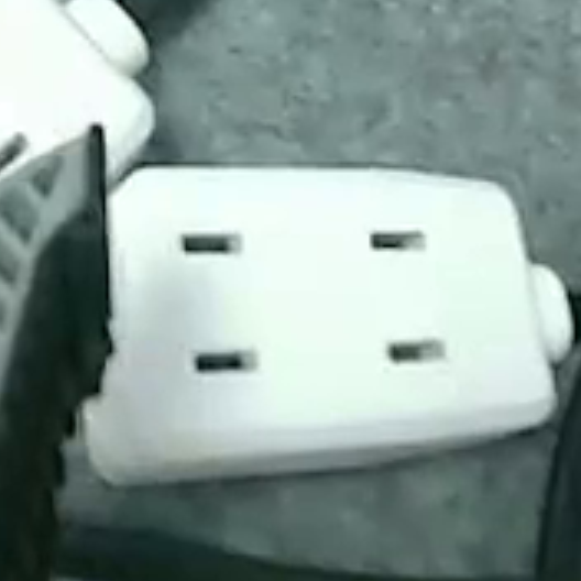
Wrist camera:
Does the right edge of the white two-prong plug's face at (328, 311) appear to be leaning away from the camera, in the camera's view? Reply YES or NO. YES
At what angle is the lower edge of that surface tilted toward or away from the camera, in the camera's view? toward the camera by 13 degrees
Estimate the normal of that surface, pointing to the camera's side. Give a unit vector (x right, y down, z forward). (0.42, -0.21, -0.88)
